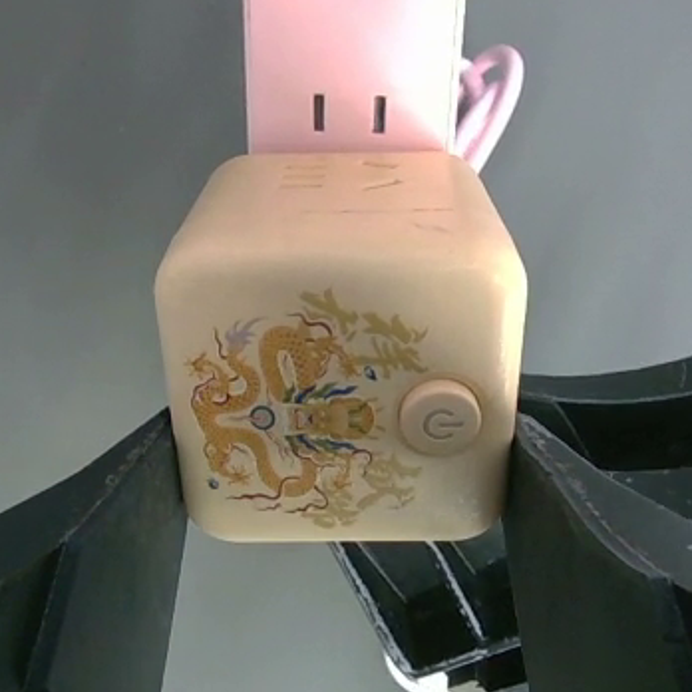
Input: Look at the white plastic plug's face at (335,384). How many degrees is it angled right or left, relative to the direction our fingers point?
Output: 2° right.
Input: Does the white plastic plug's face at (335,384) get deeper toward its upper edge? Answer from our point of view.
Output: No.
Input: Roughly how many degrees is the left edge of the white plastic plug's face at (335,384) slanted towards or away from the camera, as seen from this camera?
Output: 1° towards.
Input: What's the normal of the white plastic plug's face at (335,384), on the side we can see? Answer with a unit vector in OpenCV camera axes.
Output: (0.02, 0.43, -0.90)
